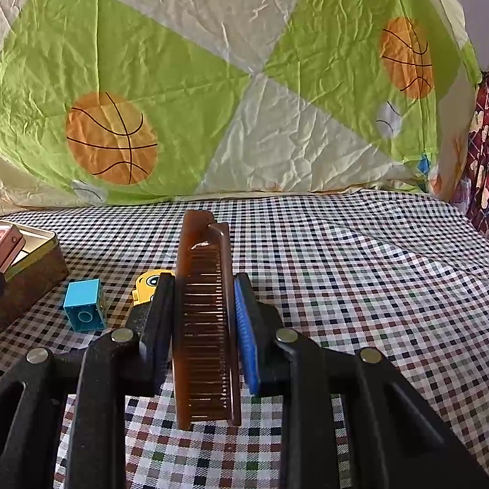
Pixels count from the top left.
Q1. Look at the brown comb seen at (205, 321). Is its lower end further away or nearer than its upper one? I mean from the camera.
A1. nearer

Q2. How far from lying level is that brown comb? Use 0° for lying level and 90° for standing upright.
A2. 28 deg

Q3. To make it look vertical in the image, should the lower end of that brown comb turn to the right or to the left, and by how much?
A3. 0 deg

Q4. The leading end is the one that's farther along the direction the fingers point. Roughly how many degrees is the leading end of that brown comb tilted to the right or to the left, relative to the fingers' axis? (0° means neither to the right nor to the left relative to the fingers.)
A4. 1 deg to the right

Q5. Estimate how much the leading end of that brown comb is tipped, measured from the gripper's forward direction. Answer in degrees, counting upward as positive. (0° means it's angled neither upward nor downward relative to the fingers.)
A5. 36

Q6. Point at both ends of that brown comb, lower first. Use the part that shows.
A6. (204, 430) and (205, 209)

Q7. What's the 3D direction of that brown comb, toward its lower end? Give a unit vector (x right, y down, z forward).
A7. (0.08, 0.85, -0.52)

